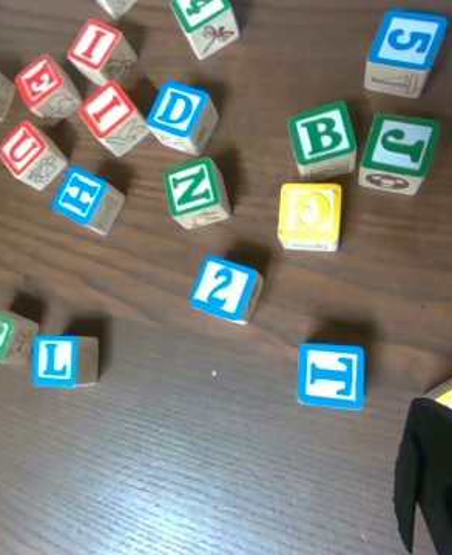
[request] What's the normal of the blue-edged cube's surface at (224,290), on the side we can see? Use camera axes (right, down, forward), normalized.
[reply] (-0.20, -0.15, -0.97)
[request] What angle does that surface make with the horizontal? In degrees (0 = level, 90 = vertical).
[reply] 0 degrees
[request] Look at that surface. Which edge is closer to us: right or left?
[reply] The right edge
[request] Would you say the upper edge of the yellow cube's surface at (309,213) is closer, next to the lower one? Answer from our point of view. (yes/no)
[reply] No
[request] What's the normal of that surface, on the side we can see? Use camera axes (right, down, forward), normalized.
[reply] (-0.22, -0.08, -0.97)
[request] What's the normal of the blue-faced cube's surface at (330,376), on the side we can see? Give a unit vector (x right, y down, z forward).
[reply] (-0.22, -0.15, -0.96)
